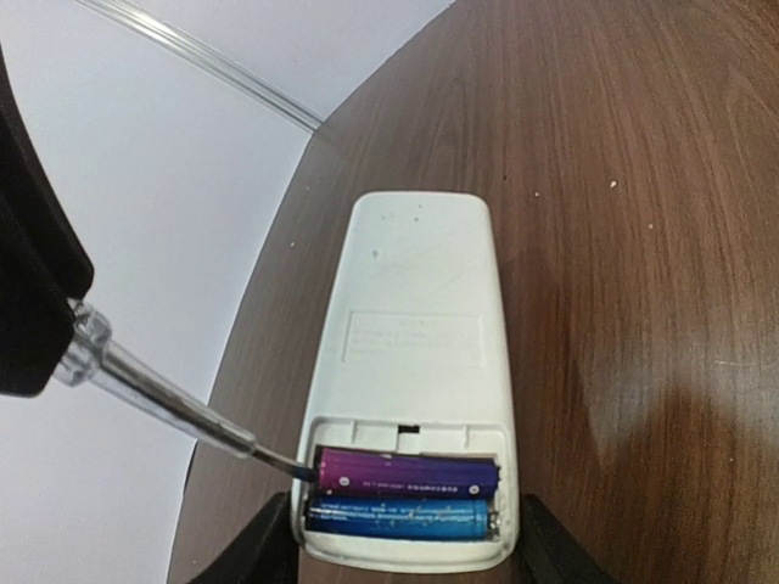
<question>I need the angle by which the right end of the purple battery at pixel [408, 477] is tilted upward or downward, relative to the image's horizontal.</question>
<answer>Down by 5°</answer>
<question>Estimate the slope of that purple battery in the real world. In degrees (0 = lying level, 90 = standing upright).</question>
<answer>48°</answer>
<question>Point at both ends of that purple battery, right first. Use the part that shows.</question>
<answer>[498, 481] and [319, 467]</answer>
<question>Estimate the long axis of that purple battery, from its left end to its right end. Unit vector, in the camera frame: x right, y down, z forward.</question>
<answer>[0.99, 0.07, -0.09]</answer>
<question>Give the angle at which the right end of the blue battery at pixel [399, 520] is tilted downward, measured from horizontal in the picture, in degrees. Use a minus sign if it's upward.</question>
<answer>2</answer>
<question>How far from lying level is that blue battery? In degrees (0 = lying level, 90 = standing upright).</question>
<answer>48°</answer>
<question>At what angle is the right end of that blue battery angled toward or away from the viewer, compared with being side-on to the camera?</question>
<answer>Toward by 1°</answer>
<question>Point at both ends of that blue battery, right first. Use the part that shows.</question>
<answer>[492, 520] and [307, 513]</answer>
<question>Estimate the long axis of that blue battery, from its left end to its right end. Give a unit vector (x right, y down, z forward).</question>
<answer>[1.00, 0.03, -0.06]</answer>
